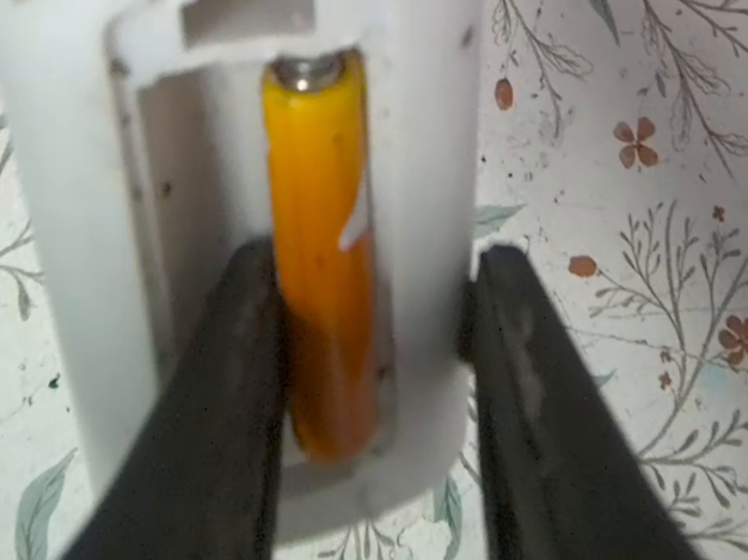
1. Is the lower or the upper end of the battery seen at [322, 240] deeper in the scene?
lower
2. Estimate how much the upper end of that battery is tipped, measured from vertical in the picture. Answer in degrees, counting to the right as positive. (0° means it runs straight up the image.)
-5
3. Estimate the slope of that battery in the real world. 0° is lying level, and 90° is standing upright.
28°
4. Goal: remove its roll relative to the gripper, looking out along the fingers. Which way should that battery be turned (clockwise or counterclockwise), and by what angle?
turn it 3° CW
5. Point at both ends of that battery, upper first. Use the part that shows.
[307, 54] and [340, 461]
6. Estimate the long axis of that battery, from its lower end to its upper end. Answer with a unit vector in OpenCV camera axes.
[-0.05, -0.71, -0.70]
